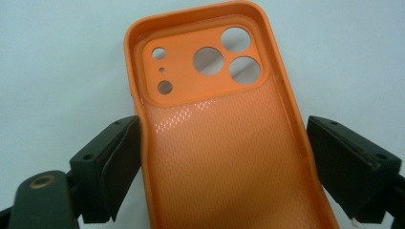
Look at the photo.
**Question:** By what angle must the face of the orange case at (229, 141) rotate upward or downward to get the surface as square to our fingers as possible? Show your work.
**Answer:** Normal (right, down, forward): x=-0.01, y=-0.26, z=-0.96
Fingers: x=0.00, y=-0.32, z=0.95
Result: Turn it 34° downward

